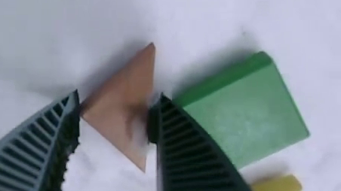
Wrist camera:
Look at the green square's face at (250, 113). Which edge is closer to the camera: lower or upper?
upper
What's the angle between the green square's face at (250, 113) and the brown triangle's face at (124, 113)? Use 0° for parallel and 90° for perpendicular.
13°
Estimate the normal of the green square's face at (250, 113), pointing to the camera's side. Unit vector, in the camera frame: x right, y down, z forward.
[0.17, 0.52, -0.84]
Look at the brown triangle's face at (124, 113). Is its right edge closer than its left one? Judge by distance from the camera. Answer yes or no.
no
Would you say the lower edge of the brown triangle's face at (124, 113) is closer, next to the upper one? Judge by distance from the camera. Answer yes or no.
no
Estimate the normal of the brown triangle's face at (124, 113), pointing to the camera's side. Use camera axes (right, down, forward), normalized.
[0.39, 0.47, -0.79]
